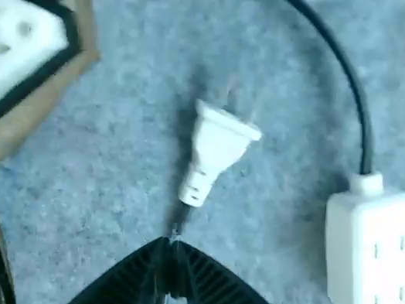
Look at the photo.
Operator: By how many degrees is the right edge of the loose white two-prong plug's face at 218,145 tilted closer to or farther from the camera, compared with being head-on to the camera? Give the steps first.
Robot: Normal (right, down, forward): (-0.14, 0.34, -0.93)
Result: 6 degrees closer to the camera
